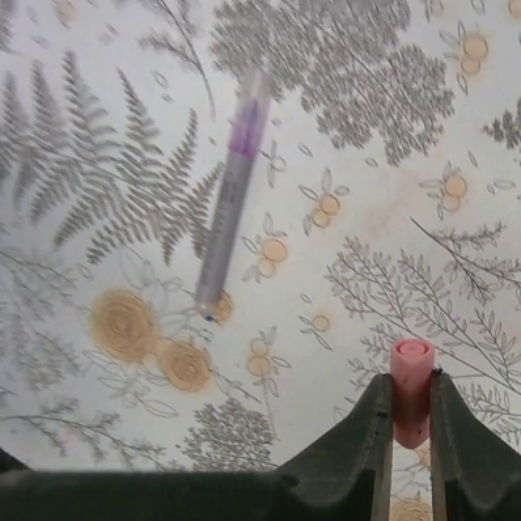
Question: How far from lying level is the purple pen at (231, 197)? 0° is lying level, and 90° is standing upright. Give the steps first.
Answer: Ends: upper (262, 71); lower (203, 317)
Axis, lower to upper (right, down, forward): (0.25, -0.95, -0.19)
Up: (-0.44, 0.07, -0.90)
Result: 0 deg.

